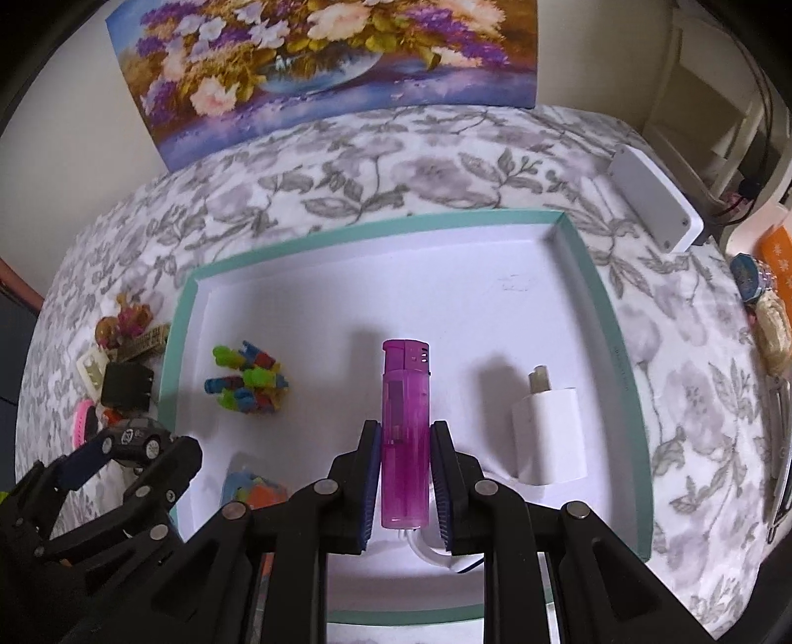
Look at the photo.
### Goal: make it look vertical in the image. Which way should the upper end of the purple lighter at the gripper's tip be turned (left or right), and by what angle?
0°.

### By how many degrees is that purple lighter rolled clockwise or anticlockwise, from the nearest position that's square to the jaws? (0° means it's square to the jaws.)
0°.

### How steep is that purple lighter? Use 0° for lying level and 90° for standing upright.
6°.

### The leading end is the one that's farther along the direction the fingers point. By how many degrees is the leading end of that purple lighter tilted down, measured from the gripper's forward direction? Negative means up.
-60

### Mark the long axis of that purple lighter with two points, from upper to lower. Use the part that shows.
<406, 339> and <404, 530>

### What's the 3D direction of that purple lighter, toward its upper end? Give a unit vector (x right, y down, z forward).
[0.01, -0.94, 0.35]

